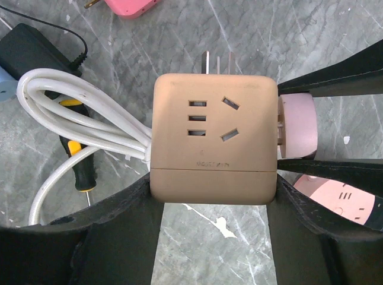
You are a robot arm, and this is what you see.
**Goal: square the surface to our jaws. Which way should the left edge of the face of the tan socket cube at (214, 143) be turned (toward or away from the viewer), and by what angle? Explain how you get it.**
Normal (right, down, forward): [-0.11, -0.10, -0.99]
Line between the fingertips: [0.99, 0.01, -0.14]
Result: turn it 2 deg away from the viewer

